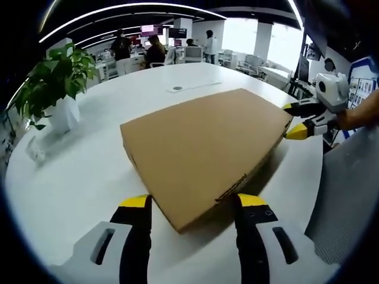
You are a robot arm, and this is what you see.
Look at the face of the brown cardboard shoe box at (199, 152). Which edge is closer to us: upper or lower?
lower
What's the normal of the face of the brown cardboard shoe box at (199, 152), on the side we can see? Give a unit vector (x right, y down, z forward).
x=0.04, y=-0.70, z=-0.72
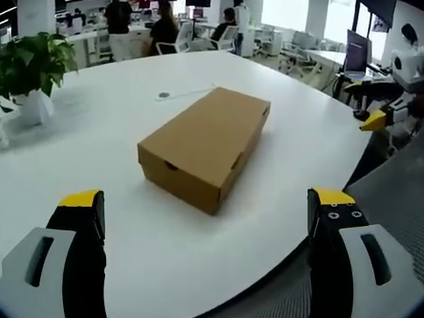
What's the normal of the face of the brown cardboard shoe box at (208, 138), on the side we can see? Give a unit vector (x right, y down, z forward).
x=0.08, y=-0.69, z=-0.72
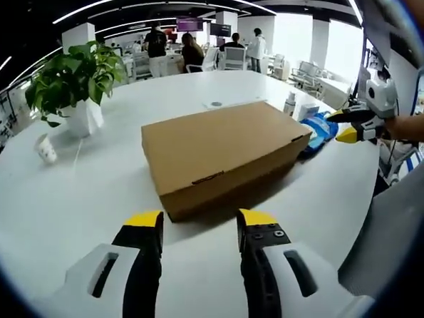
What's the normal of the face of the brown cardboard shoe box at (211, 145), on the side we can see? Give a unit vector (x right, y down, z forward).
x=0.02, y=-0.72, z=-0.69
